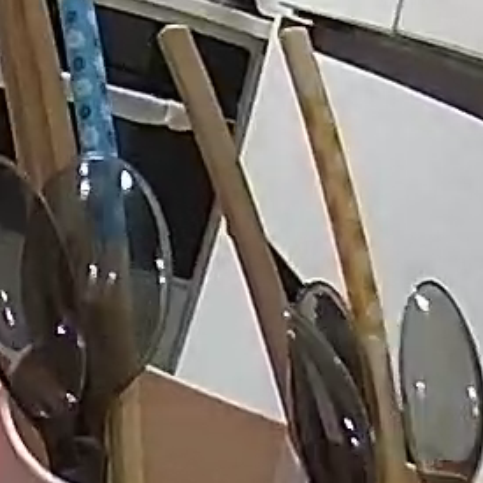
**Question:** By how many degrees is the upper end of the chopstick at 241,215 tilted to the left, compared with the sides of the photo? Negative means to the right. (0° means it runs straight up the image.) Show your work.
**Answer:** Ends: upper 171,25; lower 296,410
Result: 18

